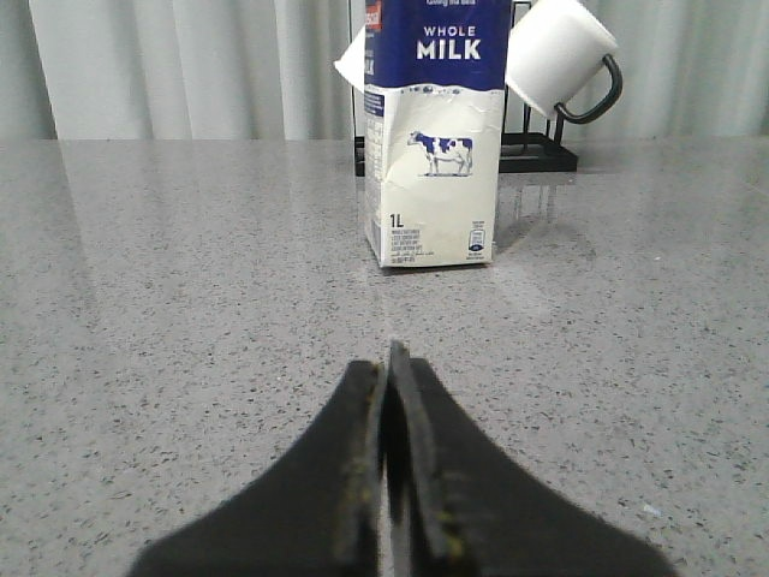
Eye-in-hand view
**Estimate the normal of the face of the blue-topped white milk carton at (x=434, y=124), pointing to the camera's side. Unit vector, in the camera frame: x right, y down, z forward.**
x=0.11, y=0.38, z=-0.92

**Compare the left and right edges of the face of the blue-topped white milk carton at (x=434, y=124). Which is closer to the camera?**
Left

